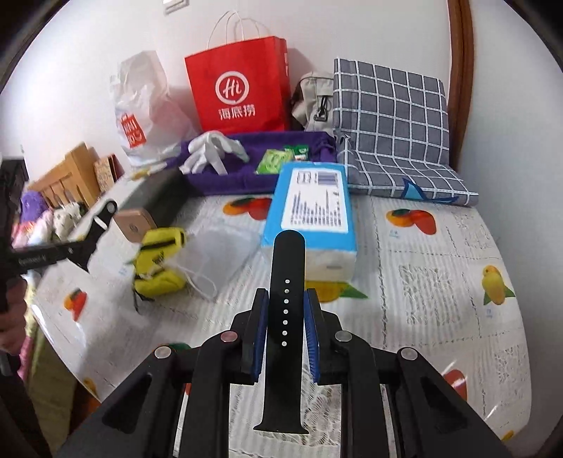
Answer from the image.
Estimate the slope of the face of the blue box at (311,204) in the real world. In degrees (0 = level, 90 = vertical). 1°
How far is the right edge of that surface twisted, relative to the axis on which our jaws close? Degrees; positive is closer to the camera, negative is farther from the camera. 5
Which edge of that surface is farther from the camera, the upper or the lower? the upper edge
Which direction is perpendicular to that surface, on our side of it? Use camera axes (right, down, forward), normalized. [-0.09, -0.70, -0.71]
